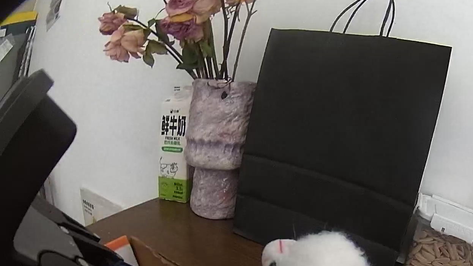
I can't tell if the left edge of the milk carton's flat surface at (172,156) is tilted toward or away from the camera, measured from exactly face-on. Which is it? Away
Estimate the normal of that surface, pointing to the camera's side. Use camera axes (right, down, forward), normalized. (-0.40, 0.05, -0.92)
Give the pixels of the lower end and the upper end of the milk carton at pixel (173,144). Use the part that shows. (174,203) and (176,86)
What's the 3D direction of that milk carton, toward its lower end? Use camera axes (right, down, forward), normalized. (-0.05, 1.00, 0.08)
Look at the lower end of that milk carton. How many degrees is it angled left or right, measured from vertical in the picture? Left by 1 degree
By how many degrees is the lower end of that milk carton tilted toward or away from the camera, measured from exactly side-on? Away by 7 degrees
